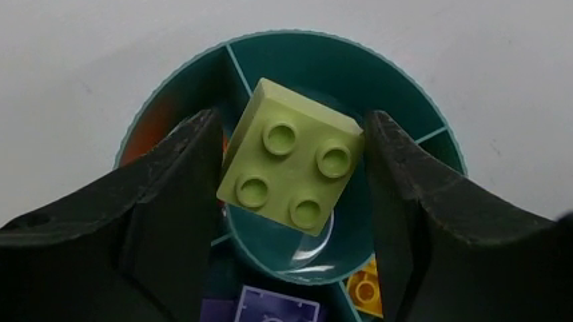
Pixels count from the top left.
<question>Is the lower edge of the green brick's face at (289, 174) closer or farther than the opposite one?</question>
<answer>Farther</answer>
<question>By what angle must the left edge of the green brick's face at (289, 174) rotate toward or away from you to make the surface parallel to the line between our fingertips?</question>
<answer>Turn it 3 degrees away from me</answer>
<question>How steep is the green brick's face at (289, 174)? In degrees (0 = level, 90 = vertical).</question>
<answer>27 degrees</answer>
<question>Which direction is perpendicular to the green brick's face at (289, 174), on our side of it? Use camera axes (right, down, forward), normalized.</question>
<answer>x=0.00, y=0.27, z=-0.96</answer>
